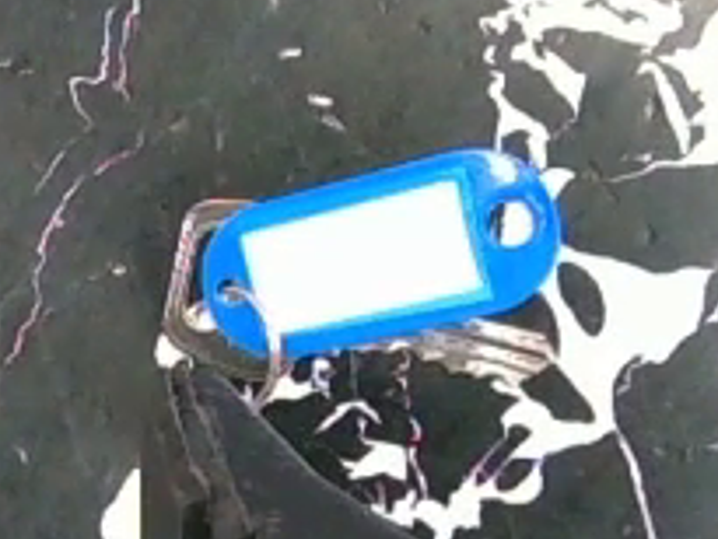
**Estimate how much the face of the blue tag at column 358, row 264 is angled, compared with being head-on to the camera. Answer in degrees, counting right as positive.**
-10

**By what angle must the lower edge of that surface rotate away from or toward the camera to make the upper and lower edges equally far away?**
turn it toward the camera by 6°

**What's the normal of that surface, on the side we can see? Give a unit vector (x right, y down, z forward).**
[-0.18, 0.10, -0.98]

